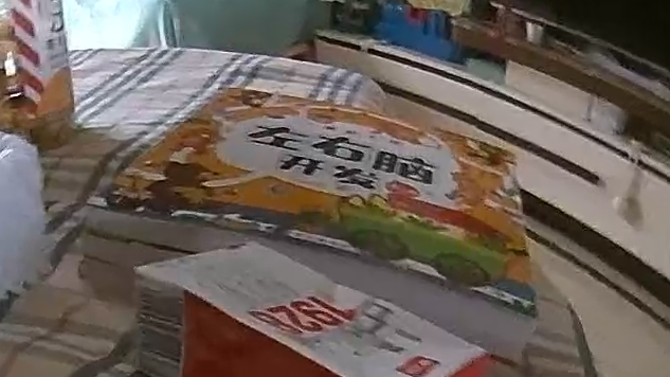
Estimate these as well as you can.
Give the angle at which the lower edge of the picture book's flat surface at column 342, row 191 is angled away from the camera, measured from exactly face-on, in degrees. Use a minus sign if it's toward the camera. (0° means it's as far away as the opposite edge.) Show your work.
Normal (right, down, forward): x=0.13, y=-0.91, z=-0.40
Result: -66
